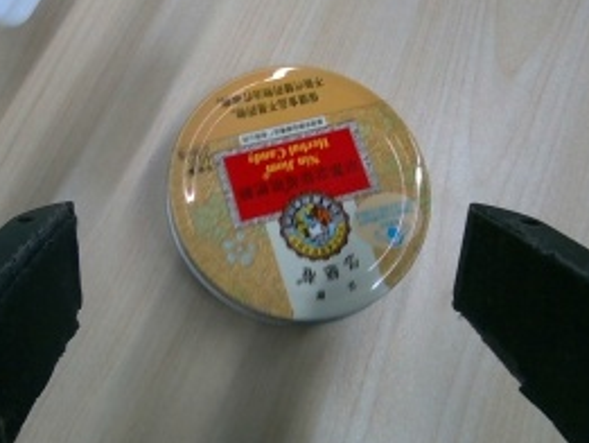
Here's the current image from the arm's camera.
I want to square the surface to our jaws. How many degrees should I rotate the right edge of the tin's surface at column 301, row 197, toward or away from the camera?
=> Turn it 4° toward the camera.
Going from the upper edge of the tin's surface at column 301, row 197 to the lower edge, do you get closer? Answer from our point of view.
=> Yep.
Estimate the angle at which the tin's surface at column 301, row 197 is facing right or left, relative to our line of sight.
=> 13° right.
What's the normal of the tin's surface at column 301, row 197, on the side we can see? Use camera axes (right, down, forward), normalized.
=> x=0.21, y=-0.24, z=-0.95
